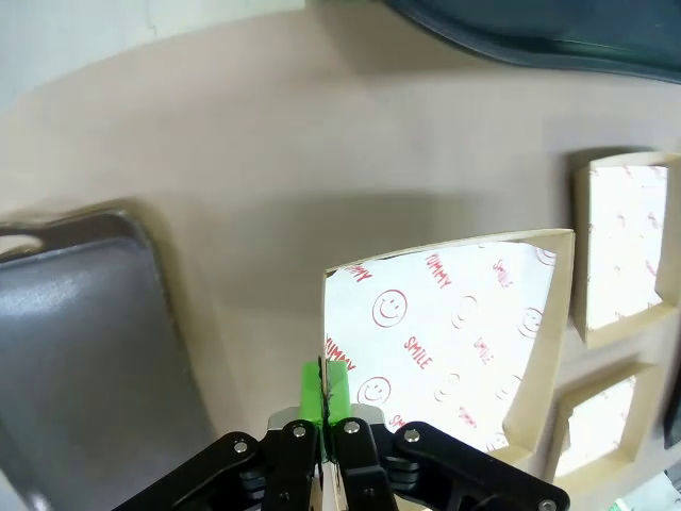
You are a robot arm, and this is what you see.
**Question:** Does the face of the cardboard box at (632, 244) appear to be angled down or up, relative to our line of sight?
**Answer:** Down.

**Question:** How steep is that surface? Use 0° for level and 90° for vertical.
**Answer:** 1 degree.

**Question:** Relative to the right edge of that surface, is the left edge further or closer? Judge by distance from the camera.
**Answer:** Closer.

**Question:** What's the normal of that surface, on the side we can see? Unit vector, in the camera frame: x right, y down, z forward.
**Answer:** (0.10, 0.22, -0.97)

